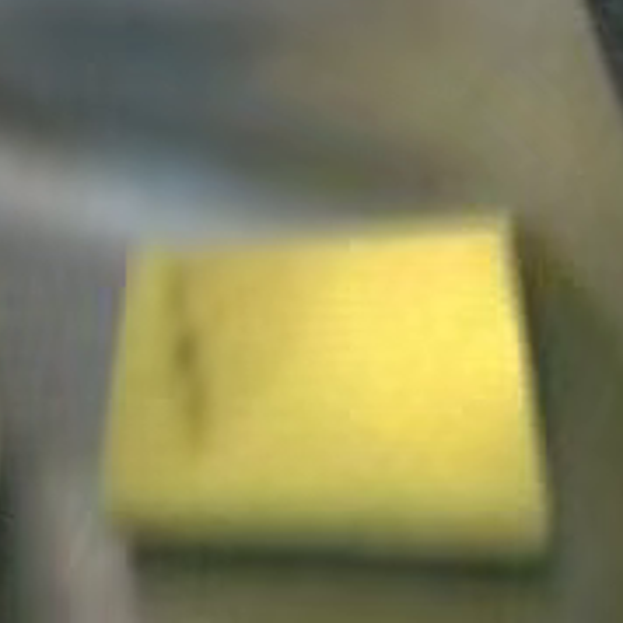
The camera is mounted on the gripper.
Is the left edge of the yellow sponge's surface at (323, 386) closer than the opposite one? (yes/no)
no
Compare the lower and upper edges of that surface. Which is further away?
upper
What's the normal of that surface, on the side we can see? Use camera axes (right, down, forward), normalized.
(-0.21, -0.46, -0.86)
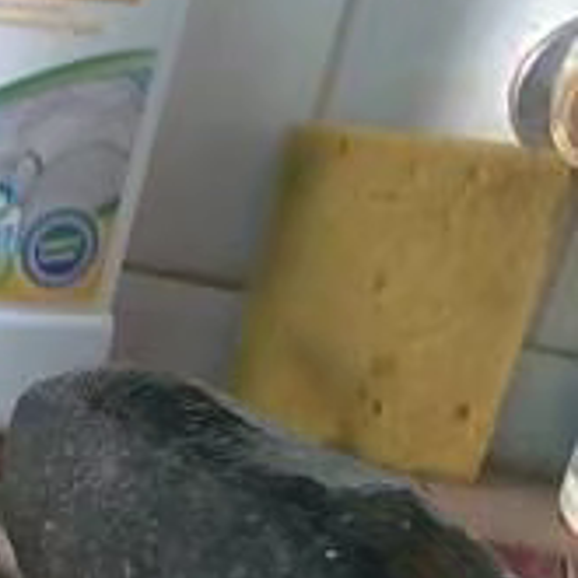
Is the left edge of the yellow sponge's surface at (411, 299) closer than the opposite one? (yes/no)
yes
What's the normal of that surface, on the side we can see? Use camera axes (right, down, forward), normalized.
(0.09, 0.18, -0.98)
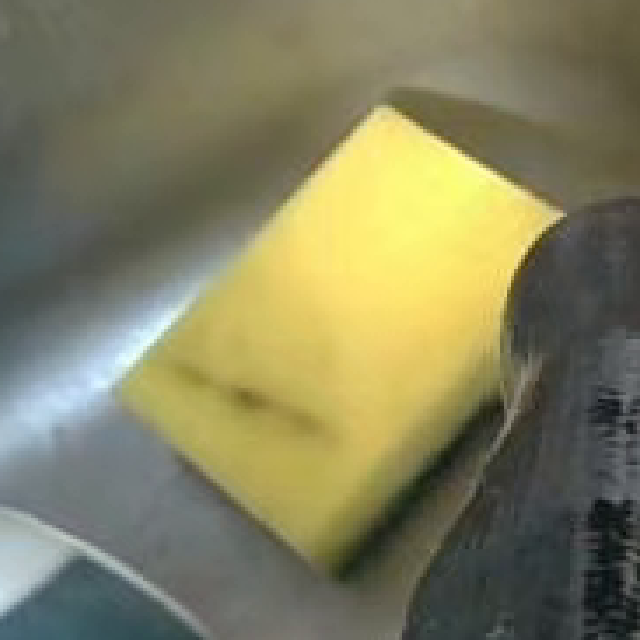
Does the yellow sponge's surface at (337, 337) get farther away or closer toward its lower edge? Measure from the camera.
closer
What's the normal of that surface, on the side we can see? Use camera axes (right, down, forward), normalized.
(-0.32, -0.38, -0.87)
